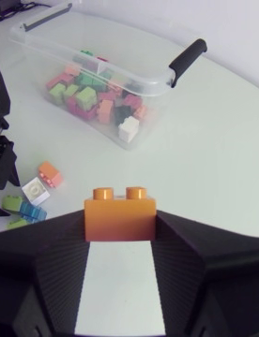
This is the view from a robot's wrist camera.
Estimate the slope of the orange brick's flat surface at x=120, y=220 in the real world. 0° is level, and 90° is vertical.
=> 26°.
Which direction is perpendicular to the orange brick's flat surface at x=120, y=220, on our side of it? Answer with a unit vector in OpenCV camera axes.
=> x=0.03, y=-0.02, z=-1.00
